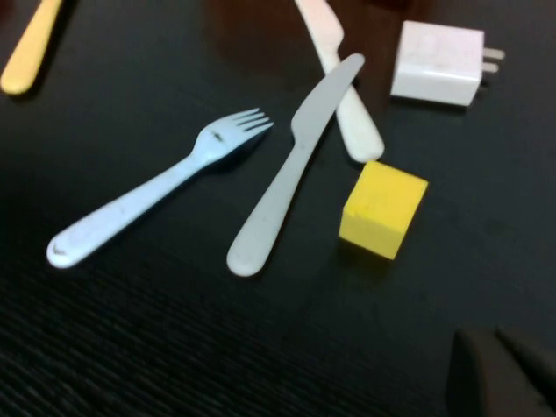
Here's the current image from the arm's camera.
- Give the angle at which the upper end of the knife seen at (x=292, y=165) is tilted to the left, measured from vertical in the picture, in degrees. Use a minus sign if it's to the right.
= -25
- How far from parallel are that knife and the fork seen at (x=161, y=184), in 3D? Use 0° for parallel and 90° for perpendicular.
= 27°
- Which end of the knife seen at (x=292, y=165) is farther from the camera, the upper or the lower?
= upper
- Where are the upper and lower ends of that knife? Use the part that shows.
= (x=348, y=48) and (x=240, y=276)
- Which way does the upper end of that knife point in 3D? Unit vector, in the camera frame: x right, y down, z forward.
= (0.39, -0.82, 0.42)
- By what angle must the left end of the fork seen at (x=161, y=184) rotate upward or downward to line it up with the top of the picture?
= turn it up by 36°
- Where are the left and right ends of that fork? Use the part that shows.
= (x=50, y=263) and (x=263, y=109)
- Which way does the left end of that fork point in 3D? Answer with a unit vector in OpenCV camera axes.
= (-0.76, 0.60, -0.24)
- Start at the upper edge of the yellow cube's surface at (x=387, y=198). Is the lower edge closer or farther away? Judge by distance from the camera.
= closer
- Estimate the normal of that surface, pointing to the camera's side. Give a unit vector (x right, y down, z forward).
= (-0.04, -0.41, -0.91)
